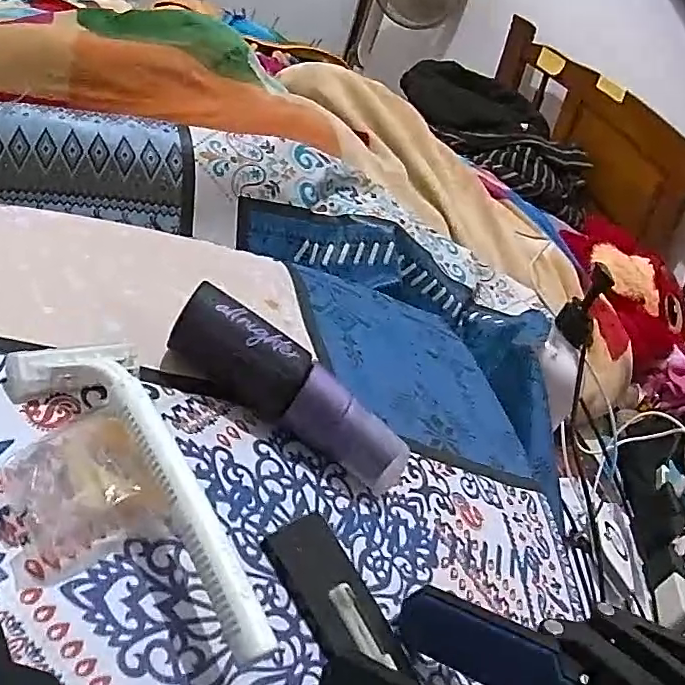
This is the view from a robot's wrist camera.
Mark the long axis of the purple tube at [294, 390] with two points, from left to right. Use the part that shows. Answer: [183, 310] and [397, 479]
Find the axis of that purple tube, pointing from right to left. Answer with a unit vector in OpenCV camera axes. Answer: [-0.79, -0.57, -0.21]
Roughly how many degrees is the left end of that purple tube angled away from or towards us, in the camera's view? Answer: 11 degrees towards
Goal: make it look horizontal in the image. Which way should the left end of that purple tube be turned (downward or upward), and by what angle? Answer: Turn it 38 degrees down
